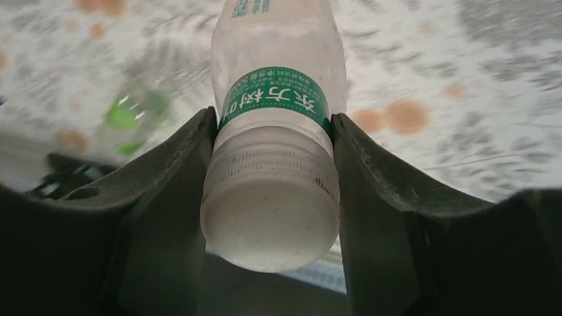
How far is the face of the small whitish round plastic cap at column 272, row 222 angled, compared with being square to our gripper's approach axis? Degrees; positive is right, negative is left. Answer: 0
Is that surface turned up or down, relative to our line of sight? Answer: down
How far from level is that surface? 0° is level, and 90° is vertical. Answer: 22 degrees
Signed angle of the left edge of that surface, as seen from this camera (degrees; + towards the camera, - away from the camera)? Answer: -2
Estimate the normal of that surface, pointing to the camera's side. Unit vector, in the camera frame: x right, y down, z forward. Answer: (-0.01, 0.52, -0.85)
